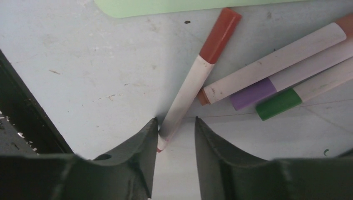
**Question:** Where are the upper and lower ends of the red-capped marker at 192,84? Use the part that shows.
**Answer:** 233,10 and 155,150

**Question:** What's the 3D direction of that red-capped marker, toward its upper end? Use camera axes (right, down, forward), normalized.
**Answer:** (0.40, -0.76, -0.51)

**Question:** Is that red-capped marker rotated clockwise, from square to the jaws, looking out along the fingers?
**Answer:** yes

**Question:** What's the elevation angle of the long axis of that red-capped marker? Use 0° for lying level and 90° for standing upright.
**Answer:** 2°

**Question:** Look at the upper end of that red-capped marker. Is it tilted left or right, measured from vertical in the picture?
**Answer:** right

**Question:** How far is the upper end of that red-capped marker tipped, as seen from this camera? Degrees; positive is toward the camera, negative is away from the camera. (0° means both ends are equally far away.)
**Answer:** 28

